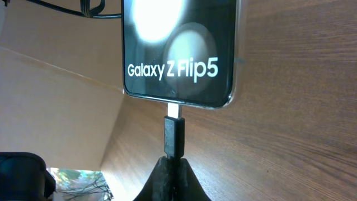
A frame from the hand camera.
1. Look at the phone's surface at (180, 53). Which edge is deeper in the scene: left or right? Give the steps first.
Normal (right, down, forward): [-0.64, 0.07, -0.77]
Result: the left edge
